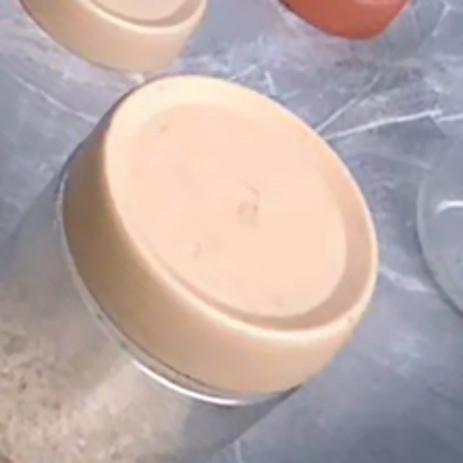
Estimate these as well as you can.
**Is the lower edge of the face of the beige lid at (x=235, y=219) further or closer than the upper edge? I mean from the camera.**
closer

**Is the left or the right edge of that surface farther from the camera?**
right

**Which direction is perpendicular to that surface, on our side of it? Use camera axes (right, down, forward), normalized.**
x=0.48, y=-0.55, z=-0.68

